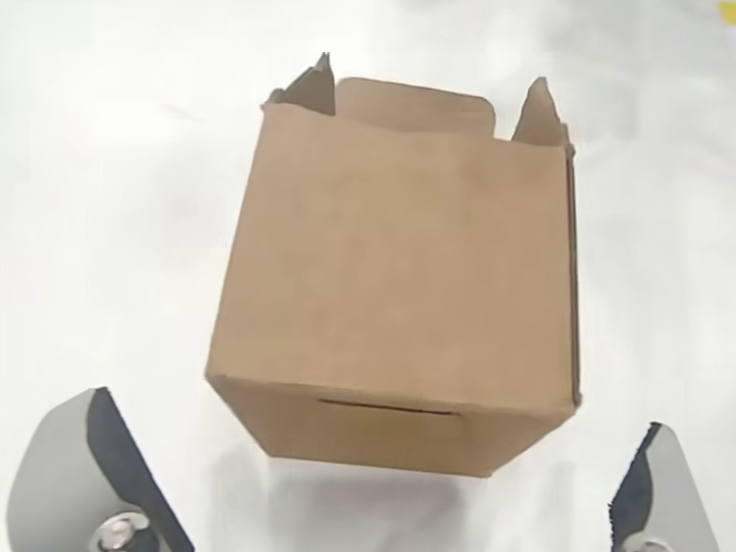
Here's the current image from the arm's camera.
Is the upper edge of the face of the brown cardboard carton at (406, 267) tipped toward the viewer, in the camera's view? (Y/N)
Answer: N
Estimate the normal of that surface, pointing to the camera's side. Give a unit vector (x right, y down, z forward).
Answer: x=0.02, y=-0.56, z=-0.83
